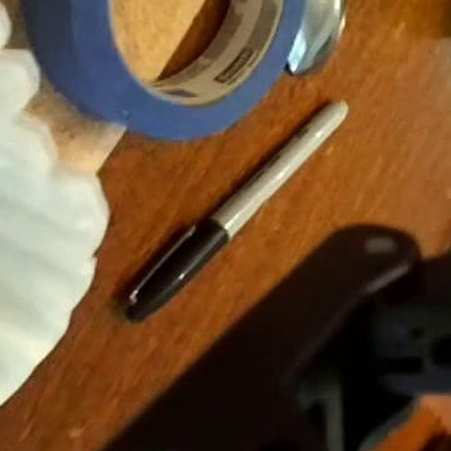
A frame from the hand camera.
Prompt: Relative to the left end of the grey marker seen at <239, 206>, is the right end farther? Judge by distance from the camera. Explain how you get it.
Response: Ends: right <345, 103>; left <125, 317>
Axis, left to right (right, down, forward): x=0.66, y=-0.66, z=0.35
Result: yes

